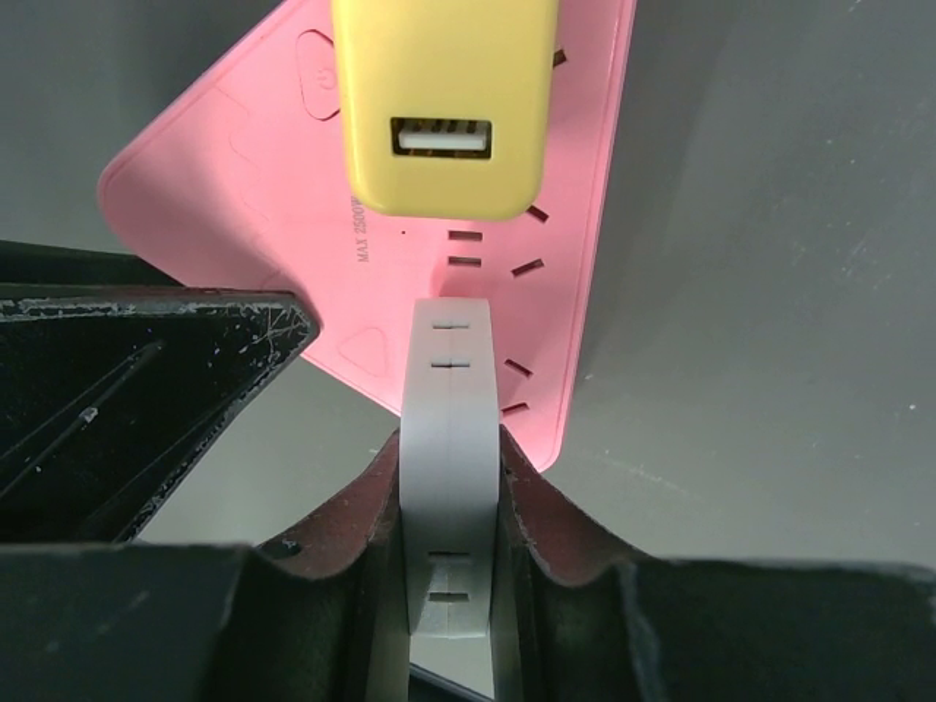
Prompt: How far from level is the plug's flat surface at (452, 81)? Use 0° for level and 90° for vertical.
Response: 13 deg

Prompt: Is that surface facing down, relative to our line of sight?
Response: yes

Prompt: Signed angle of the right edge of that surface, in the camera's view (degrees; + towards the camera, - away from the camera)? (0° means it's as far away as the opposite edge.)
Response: 4

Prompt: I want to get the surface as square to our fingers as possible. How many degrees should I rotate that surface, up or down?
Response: turn it 15 deg down

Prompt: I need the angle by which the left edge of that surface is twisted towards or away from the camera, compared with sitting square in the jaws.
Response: 3 deg away

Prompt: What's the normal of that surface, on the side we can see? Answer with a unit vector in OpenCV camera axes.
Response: x=-0.05, y=0.57, z=-0.82

